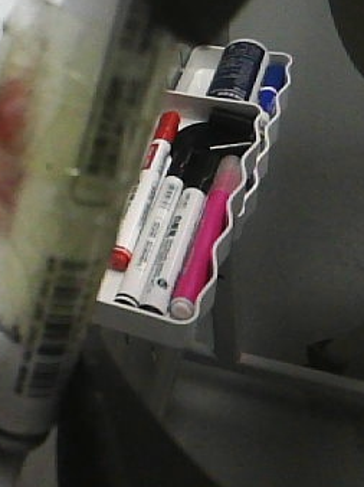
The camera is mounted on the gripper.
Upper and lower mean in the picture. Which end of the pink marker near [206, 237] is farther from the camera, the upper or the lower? Upper.
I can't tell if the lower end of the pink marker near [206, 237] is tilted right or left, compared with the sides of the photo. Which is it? Left.
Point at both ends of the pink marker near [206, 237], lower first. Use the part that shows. [178, 319] and [235, 155]
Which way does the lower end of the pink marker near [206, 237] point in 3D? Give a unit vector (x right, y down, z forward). [-0.27, 0.73, -0.62]
